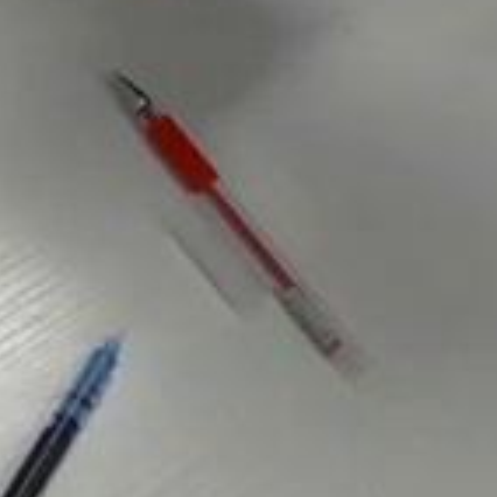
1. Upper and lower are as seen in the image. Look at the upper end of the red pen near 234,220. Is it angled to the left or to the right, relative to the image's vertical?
left
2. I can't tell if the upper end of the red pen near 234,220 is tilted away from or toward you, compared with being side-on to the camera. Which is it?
away
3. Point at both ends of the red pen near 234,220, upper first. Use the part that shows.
113,72 and 355,369
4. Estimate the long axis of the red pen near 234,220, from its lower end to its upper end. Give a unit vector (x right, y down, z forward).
[-0.63, -0.77, 0.11]
